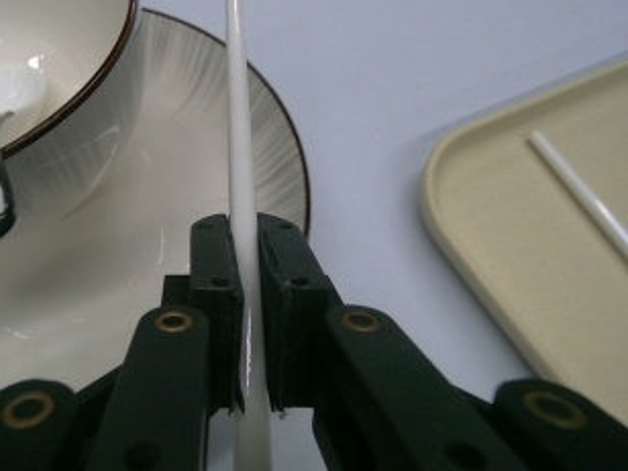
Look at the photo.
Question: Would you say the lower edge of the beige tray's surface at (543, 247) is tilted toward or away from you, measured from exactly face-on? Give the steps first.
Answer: Normal (right, down, forward): [0.18, -0.45, -0.88]
Result: Toward me.

